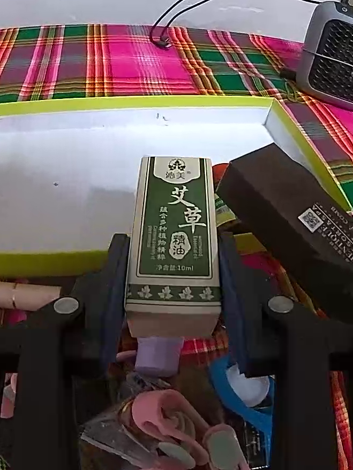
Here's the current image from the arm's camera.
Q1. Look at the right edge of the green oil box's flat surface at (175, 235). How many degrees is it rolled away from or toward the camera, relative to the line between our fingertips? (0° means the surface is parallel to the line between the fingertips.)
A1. away by 1°

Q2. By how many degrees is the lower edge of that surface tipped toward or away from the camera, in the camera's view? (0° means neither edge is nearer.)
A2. toward by 32°

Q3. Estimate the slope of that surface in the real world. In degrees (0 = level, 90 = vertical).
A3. 6°

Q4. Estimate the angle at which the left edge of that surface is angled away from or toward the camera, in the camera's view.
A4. toward by 2°

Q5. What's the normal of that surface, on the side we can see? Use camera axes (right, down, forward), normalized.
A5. (0.03, -0.53, -0.85)

